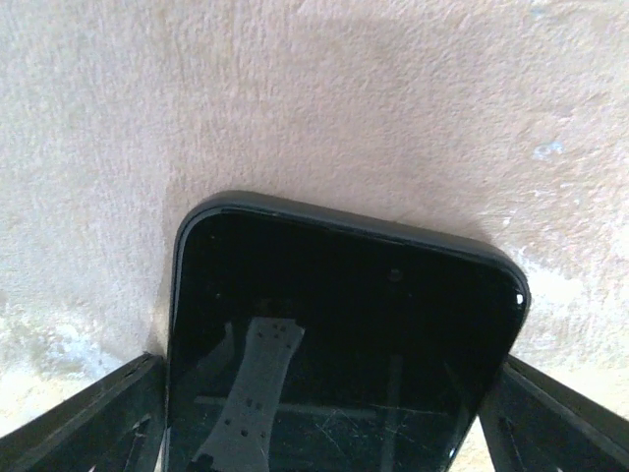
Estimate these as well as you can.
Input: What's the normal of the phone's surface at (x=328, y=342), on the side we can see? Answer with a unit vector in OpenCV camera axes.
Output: x=-0.02, y=0.38, z=-0.92
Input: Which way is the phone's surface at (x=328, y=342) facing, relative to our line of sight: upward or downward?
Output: down
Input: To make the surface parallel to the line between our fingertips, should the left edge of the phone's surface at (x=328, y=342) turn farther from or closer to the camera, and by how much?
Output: turn it closer to the camera by 1°
